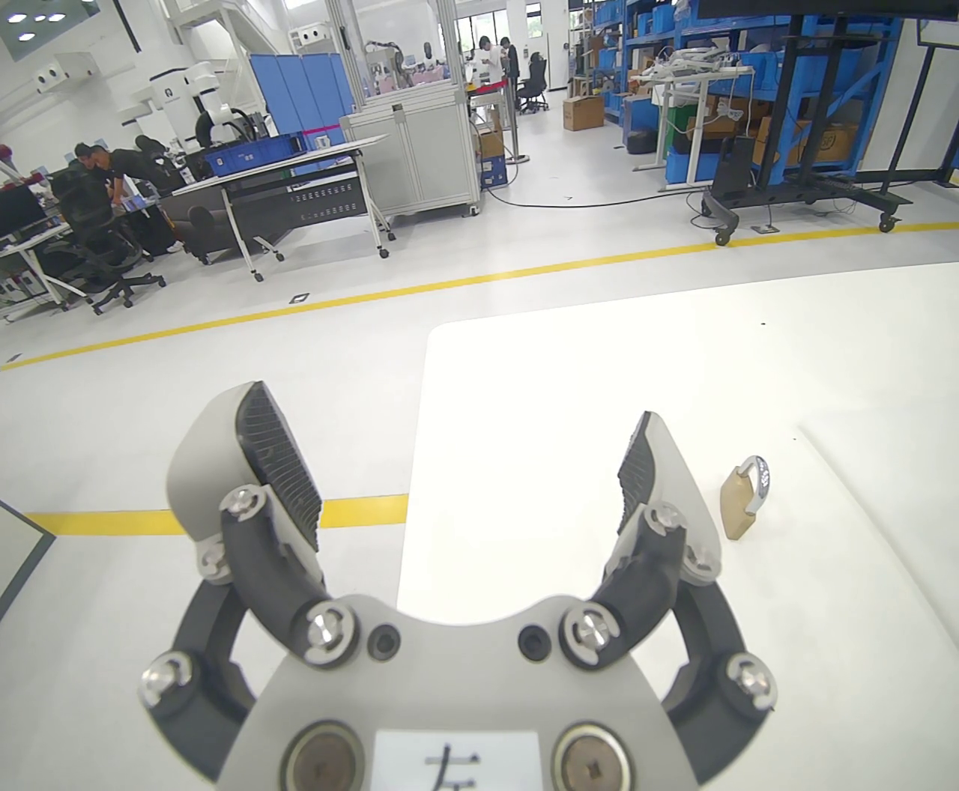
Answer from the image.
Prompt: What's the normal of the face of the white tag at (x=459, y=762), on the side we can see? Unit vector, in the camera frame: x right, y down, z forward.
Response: (0.11, -0.73, -0.68)

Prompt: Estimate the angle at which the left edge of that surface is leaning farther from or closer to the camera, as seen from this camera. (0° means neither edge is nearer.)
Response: 4° closer to the camera

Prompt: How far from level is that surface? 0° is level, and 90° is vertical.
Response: 14°

